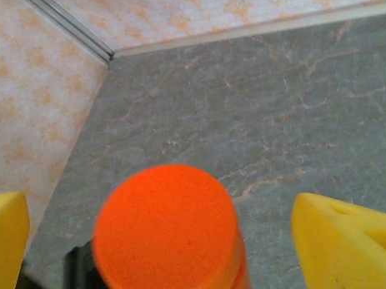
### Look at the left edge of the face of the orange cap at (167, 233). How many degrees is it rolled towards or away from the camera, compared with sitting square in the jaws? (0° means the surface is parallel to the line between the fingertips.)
away by 10 degrees

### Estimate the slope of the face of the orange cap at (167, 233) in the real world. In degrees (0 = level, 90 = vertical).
29 degrees

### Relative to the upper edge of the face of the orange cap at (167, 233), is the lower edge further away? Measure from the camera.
no

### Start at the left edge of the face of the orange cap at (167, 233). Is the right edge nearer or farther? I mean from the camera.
nearer

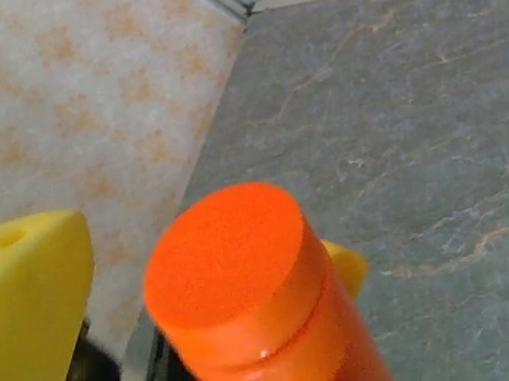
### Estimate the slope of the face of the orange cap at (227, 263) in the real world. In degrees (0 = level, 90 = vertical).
28 degrees

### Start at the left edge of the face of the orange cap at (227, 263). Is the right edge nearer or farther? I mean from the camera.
nearer

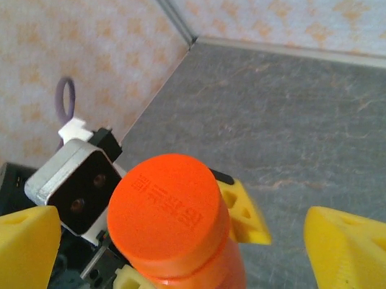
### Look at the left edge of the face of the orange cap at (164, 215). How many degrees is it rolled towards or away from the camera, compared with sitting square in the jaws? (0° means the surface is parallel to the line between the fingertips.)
away by 8 degrees

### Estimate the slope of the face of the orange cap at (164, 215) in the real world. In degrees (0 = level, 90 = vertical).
23 degrees

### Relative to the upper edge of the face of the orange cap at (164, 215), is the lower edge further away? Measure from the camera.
no

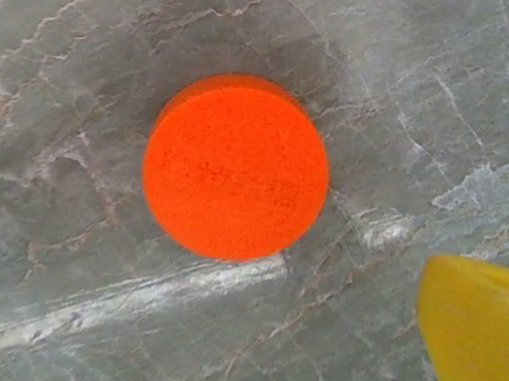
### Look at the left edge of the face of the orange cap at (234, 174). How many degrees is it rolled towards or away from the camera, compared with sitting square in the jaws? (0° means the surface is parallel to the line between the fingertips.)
away by 3 degrees

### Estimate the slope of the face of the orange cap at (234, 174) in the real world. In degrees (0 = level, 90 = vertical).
1 degree

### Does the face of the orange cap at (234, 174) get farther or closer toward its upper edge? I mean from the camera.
closer

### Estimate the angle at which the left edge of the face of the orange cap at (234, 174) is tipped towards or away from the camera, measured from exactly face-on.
towards by 3 degrees

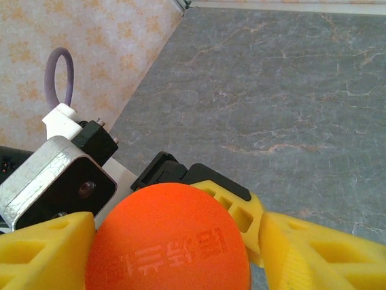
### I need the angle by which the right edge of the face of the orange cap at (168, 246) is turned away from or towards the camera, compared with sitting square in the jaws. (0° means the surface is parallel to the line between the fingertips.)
towards by 7 degrees

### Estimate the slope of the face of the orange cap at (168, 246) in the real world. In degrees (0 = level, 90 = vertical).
29 degrees

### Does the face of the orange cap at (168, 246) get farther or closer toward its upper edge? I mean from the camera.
farther

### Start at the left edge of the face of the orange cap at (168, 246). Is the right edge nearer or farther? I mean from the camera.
nearer

